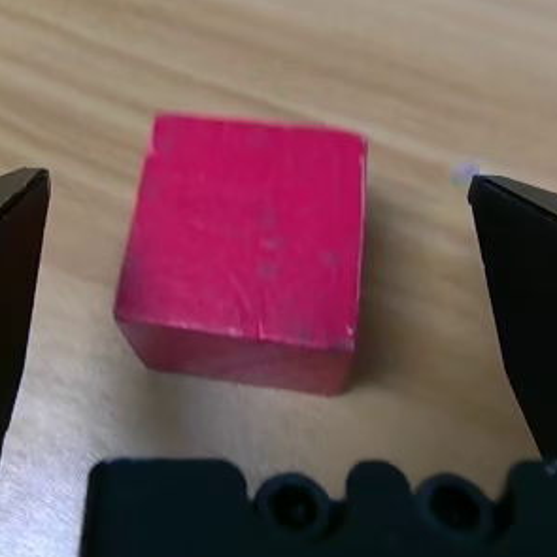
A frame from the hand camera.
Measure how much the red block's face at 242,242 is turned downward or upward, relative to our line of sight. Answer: Upward by 23°
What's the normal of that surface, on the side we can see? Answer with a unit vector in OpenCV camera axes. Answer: [-0.03, -0.34, -0.94]
